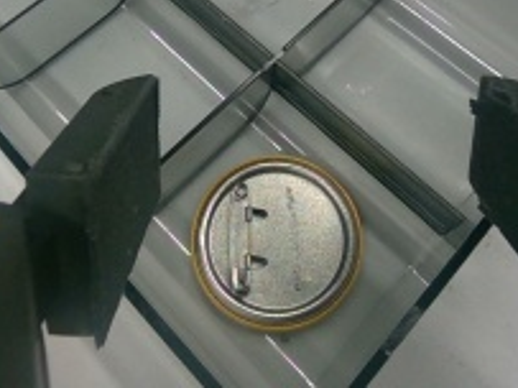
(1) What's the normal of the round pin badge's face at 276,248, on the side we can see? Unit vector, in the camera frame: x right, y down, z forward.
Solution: (-0.02, -0.30, -0.95)
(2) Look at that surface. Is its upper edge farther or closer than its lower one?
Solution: Farther.
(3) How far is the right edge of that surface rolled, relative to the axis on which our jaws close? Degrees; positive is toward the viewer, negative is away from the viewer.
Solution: 1
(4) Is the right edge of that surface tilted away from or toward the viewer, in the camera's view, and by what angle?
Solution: 0 degrees.
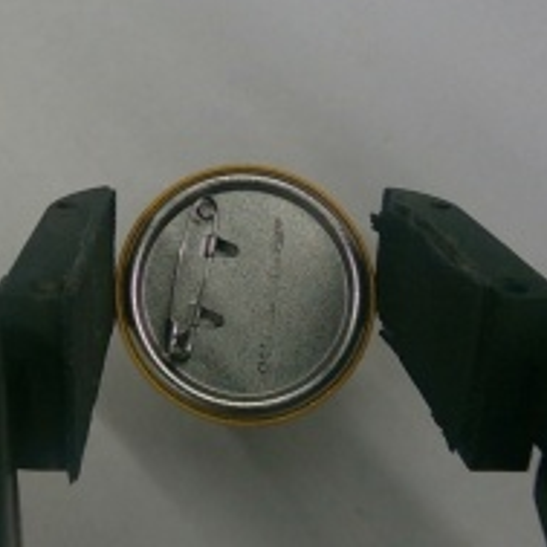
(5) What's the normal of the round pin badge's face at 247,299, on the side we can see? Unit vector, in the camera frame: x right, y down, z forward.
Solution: (0.12, -0.12, -0.98)
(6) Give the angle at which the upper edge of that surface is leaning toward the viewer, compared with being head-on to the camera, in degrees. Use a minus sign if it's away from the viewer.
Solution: -5
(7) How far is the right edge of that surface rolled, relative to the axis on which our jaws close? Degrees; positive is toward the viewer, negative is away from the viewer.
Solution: 1
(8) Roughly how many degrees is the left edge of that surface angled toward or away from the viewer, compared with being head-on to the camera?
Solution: Toward the viewer by 5 degrees.
